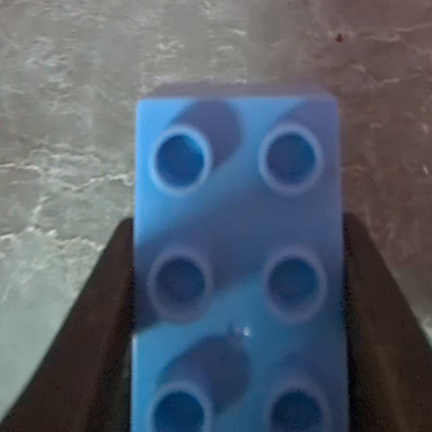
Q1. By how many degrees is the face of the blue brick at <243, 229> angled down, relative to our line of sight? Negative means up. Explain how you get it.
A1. Normal (right, down, forward): [-0.06, 0.28, -0.96]
Result: 17

